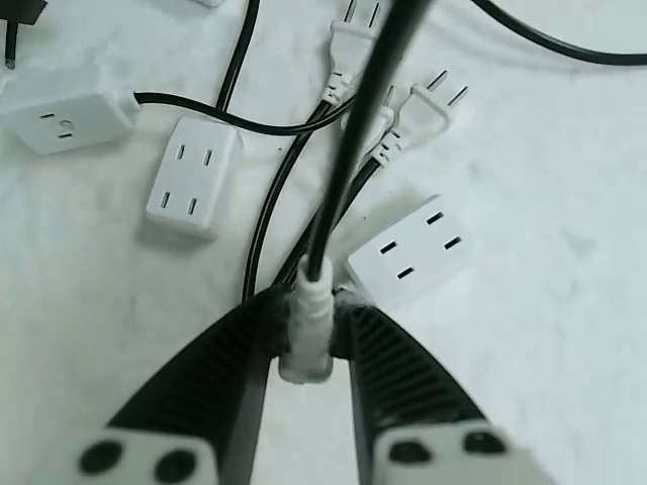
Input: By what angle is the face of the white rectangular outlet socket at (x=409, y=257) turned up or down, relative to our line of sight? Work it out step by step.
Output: Normal (right, down, forward): [-0.07, -0.25, -0.97]
Result: 13° up.
